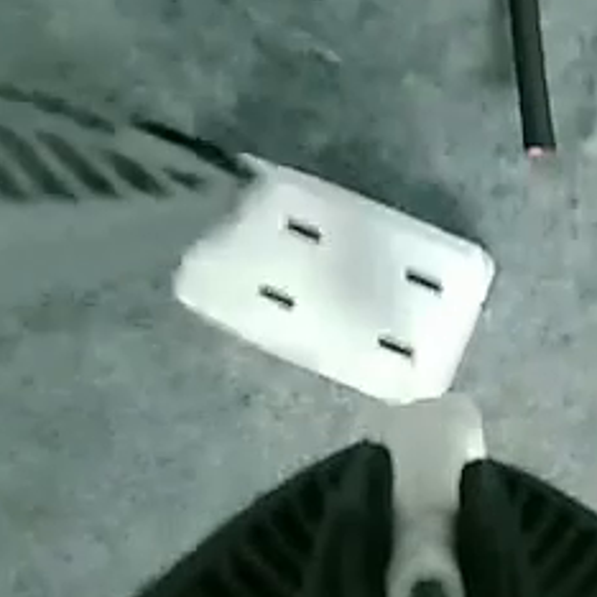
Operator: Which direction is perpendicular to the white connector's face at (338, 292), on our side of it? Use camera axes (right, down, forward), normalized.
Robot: x=-0.21, y=0.01, z=-0.98
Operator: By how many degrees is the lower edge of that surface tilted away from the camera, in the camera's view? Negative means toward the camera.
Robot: 0
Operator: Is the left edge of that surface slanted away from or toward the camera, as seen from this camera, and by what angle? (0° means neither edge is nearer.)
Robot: away by 10 degrees
